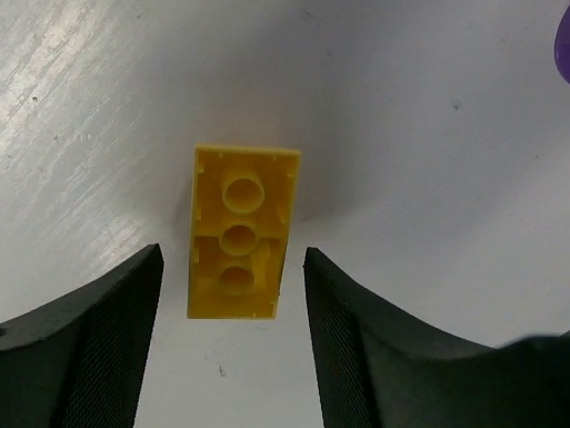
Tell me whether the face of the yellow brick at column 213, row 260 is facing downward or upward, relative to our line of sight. Downward.
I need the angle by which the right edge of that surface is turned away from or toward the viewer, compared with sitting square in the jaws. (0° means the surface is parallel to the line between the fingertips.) 7 degrees away from the viewer.
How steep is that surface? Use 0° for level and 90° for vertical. 6 degrees.
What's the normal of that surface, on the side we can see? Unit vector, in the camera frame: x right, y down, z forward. x=0.19, y=0.38, z=-0.90
